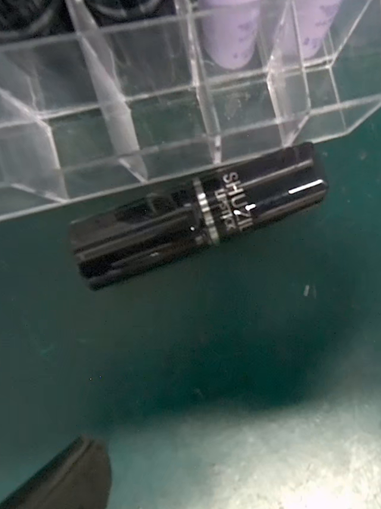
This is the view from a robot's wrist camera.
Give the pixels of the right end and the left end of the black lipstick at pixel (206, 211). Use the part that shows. (323, 168) and (75, 260)
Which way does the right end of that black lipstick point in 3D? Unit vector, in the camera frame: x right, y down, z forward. x=0.93, y=-0.35, z=-0.09
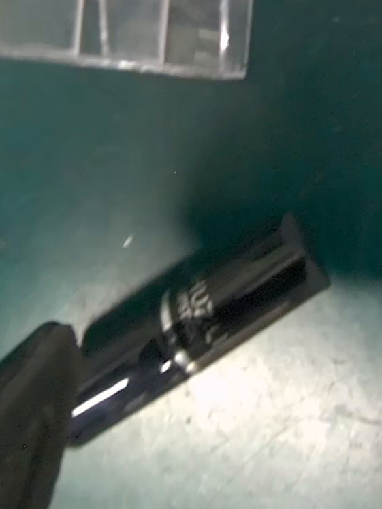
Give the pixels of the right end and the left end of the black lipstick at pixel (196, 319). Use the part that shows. (312, 249) and (57, 404)
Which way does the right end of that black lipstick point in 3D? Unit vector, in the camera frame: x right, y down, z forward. x=0.83, y=-0.44, z=-0.35
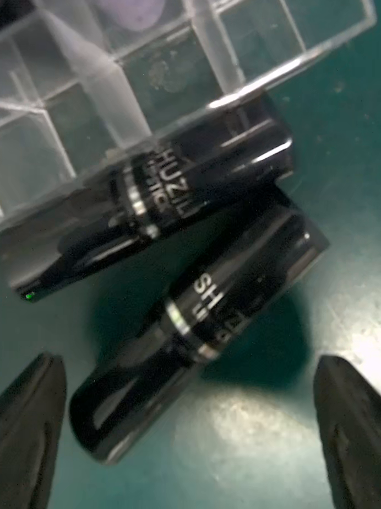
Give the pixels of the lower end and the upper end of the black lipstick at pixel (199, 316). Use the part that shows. (79, 442) and (300, 211)
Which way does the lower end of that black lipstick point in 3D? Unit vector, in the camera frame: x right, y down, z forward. x=-0.70, y=0.68, z=0.19
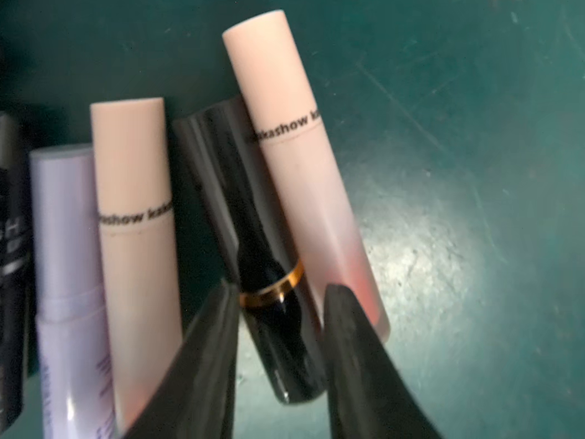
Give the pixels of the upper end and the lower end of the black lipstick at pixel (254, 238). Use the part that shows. (207, 107) and (311, 400)
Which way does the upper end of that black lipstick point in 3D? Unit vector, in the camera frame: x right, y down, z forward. x=-0.36, y=-0.90, z=-0.23
